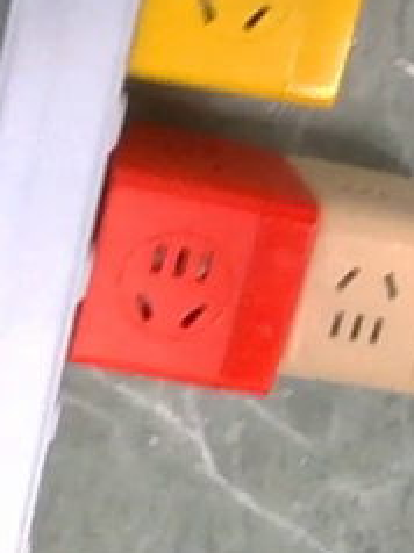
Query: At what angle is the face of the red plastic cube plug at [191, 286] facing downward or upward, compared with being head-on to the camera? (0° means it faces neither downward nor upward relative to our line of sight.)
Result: Downward by 24°.
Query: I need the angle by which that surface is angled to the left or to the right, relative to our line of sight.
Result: To the right by 9°.
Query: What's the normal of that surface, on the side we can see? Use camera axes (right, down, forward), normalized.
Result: x=0.15, y=0.39, z=-0.91
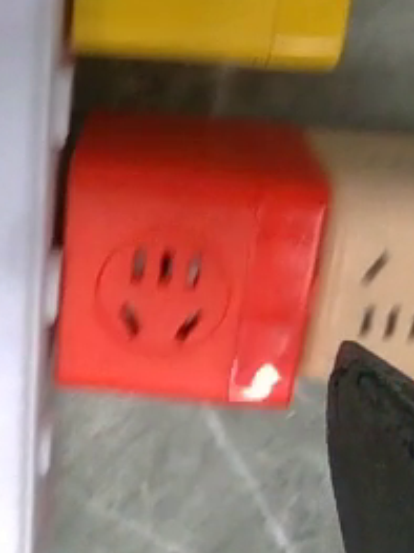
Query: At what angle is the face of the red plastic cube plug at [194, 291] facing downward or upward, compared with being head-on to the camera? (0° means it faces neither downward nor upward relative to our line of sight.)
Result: Downward by 23°.
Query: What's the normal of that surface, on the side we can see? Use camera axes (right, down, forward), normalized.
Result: x=0.13, y=0.37, z=-0.92
